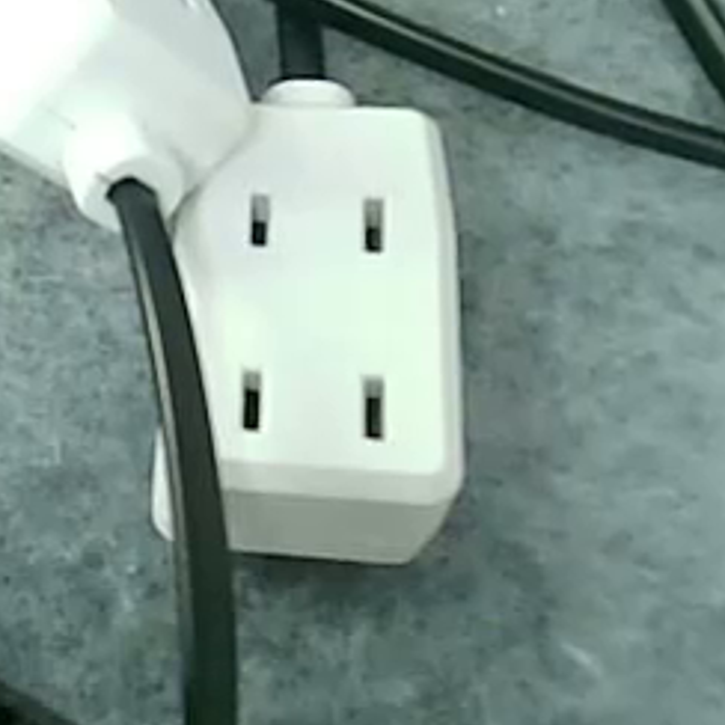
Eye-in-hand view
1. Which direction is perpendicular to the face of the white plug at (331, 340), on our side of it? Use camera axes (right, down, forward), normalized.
(0.13, -0.38, -0.92)
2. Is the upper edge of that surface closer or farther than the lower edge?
Farther
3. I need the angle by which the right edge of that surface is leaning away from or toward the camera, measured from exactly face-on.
Away by 7 degrees
